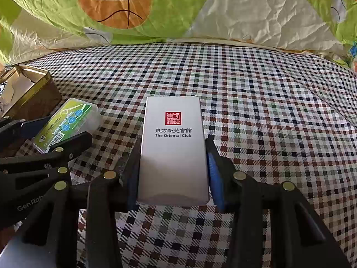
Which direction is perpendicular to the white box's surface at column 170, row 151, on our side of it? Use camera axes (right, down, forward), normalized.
(0.00, -0.46, -0.89)

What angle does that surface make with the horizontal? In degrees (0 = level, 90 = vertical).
9°.

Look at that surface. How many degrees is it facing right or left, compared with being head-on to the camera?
Left by 2°.

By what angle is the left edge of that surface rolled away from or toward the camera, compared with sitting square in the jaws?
Away from the camera by 2°.

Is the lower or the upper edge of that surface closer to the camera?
The lower edge.

